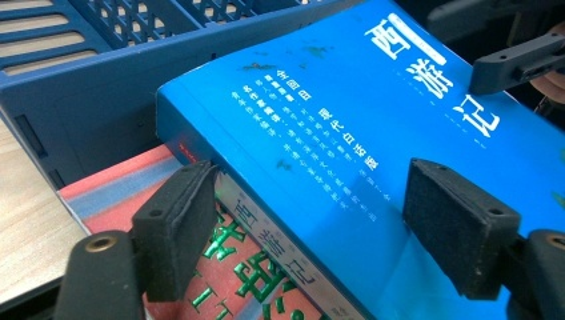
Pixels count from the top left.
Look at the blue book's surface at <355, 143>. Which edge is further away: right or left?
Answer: Right.
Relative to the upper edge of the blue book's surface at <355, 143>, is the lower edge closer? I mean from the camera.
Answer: Yep.
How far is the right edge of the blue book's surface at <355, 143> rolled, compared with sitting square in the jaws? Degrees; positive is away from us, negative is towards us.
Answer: 19
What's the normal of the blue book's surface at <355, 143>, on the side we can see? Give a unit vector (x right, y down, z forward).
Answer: [0.32, -0.49, -0.81]
